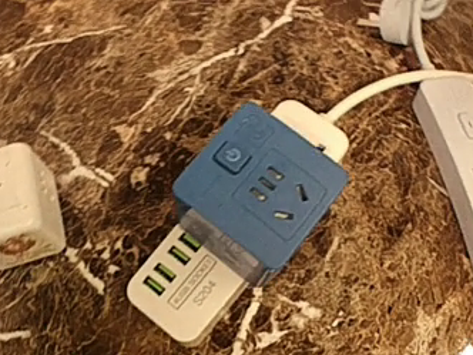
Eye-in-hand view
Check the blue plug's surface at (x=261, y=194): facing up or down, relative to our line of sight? up
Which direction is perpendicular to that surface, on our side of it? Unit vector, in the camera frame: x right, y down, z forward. [0.06, -0.34, -0.94]
